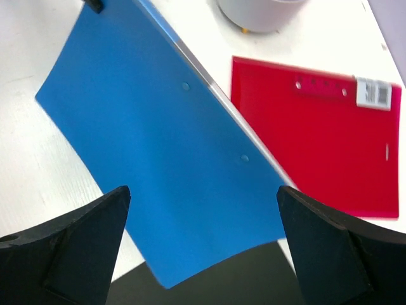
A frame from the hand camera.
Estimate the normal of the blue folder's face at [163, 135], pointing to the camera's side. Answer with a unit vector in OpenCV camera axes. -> [-0.48, 0.38, -0.79]
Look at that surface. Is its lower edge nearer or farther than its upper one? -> farther
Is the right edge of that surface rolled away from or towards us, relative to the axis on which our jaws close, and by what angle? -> towards by 28 degrees
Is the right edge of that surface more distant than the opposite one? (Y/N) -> N
